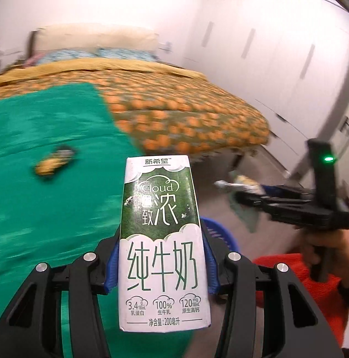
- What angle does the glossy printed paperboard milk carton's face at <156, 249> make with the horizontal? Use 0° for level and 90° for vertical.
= 16 deg.
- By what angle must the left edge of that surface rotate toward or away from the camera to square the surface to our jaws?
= Turn it 1 deg toward the camera.
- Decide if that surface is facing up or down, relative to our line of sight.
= Up.
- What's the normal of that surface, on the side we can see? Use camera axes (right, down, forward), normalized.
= [0.05, -0.60, -0.80]
